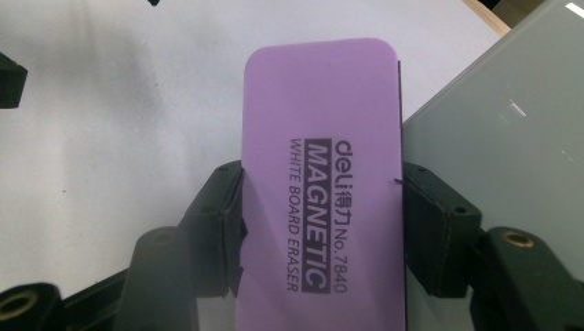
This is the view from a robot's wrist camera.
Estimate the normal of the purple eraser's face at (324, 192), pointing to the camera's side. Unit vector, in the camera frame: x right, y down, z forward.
x=-0.18, y=-0.14, z=-0.97
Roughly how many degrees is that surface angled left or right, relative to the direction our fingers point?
left by 12°
